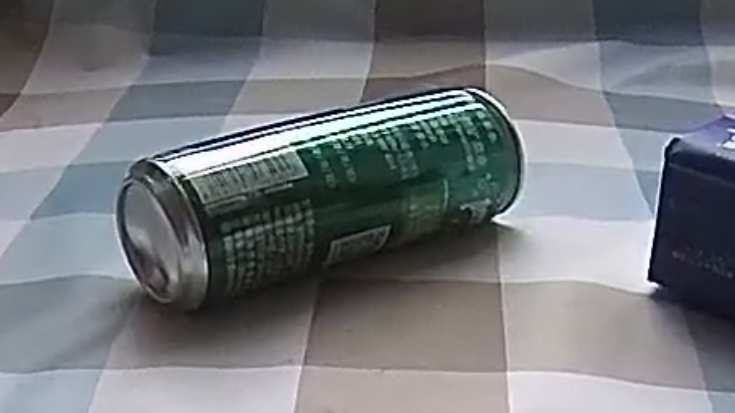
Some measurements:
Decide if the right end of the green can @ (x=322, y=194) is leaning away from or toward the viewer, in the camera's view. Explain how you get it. Ends: right (x=518, y=139); left (x=129, y=262)
Axis, left to right (right, down, forward): (0.81, -0.28, 0.52)
Result: away
